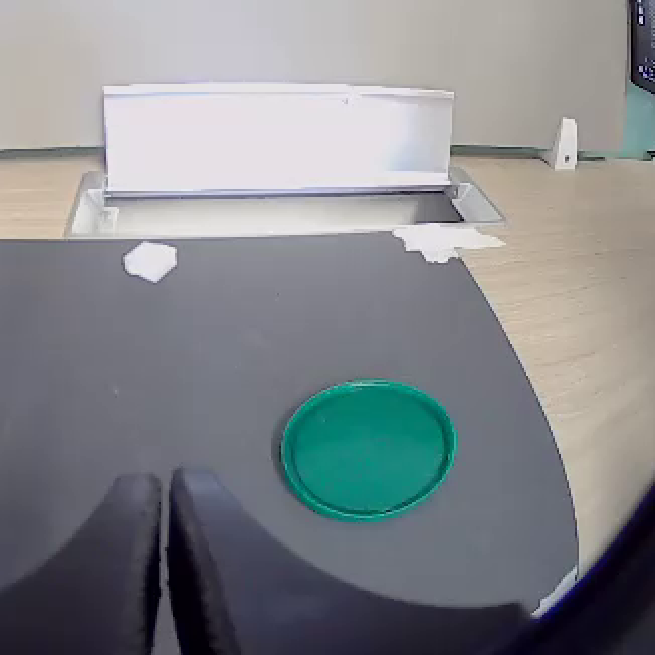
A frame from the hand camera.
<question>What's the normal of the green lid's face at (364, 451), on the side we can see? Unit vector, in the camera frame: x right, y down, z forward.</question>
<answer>(0.11, -0.74, -0.67)</answer>
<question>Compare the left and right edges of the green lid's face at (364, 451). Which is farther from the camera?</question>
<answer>right</answer>
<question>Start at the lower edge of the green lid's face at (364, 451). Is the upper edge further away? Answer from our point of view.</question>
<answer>yes</answer>
